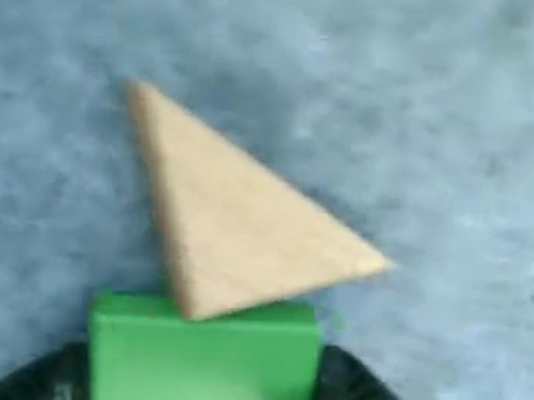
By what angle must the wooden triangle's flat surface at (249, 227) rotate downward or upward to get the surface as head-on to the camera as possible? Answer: Turn it up by 17 degrees.
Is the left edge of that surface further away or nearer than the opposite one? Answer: Nearer.
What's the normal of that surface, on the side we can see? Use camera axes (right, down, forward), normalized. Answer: x=0.23, y=0.26, z=-0.94
